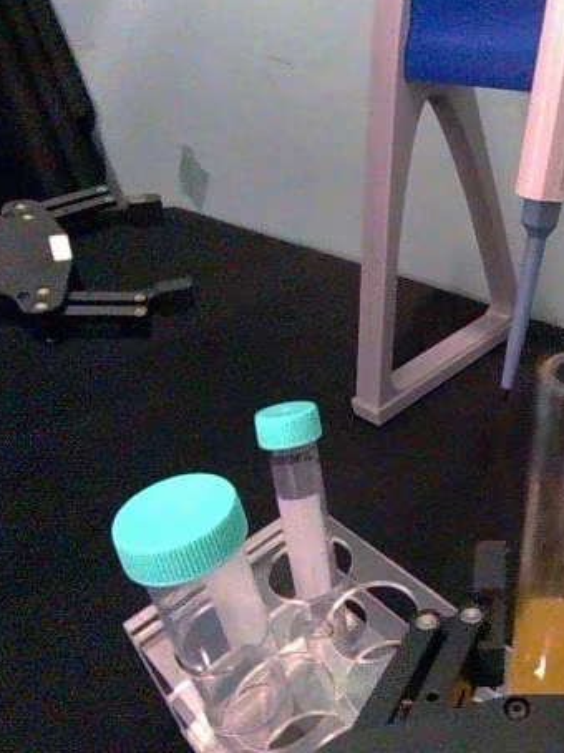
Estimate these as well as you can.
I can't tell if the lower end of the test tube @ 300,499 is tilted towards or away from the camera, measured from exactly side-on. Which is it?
Away

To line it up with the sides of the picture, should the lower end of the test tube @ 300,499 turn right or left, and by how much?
Turn it 9° left

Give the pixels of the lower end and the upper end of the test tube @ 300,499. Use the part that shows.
317,599 and 284,402

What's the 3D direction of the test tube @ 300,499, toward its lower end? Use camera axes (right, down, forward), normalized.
[0.15, 0.97, 0.21]

